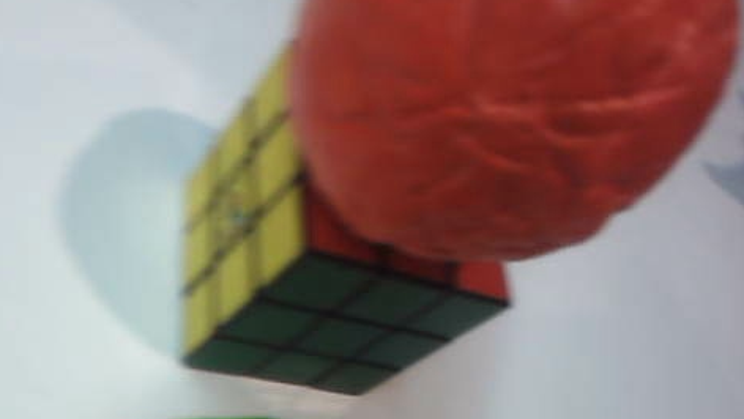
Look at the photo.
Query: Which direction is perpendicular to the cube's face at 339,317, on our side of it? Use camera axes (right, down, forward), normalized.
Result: x=0.13, y=0.80, z=-0.59
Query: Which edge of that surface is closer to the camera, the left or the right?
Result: Left
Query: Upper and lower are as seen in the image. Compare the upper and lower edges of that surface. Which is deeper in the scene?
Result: Lower
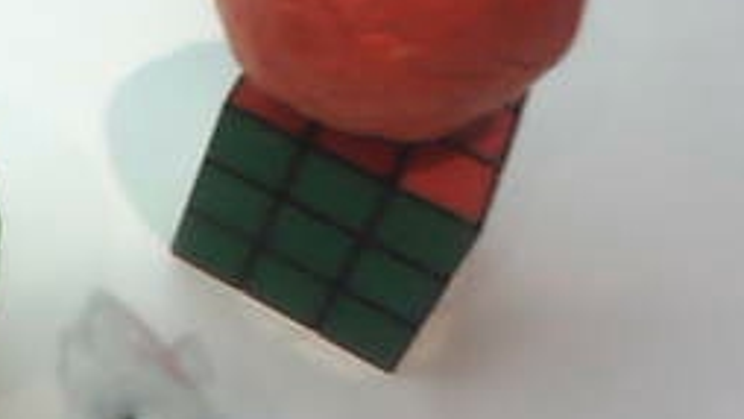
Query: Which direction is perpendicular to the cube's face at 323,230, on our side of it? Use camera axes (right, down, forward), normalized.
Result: x=-0.31, y=0.66, z=-0.69
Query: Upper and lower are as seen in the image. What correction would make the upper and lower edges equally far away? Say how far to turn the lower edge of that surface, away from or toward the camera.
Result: Turn it toward the camera by 45°
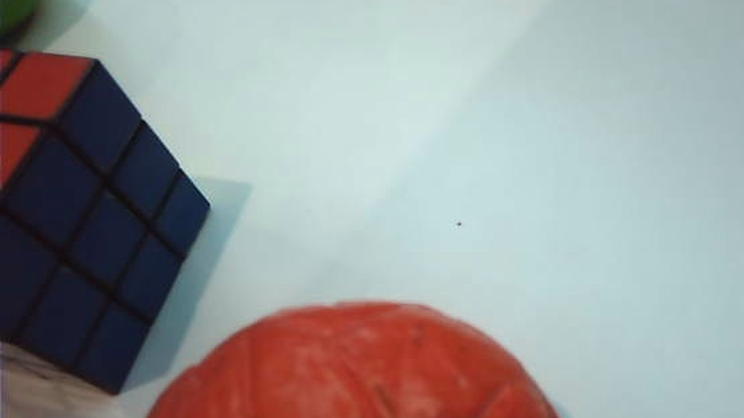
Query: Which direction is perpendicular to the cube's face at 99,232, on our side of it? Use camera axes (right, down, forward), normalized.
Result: x=0.94, y=0.14, z=-0.31
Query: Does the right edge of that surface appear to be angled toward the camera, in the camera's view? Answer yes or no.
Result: No
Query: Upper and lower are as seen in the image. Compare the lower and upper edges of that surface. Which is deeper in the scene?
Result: Lower
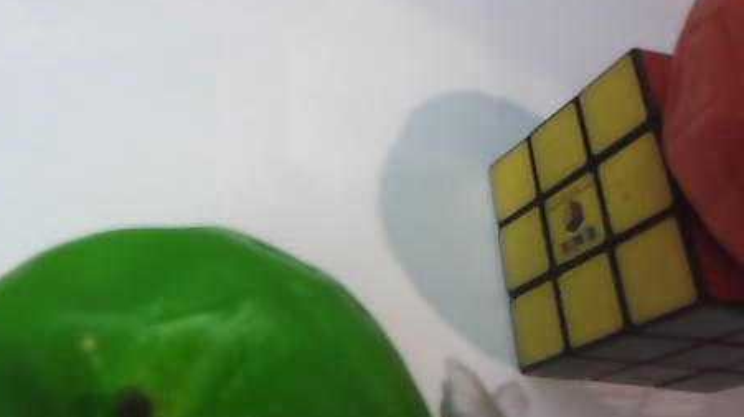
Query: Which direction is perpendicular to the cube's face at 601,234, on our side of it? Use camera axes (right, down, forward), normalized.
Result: x=-0.90, y=-0.12, z=-0.42
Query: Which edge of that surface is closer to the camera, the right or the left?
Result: Right
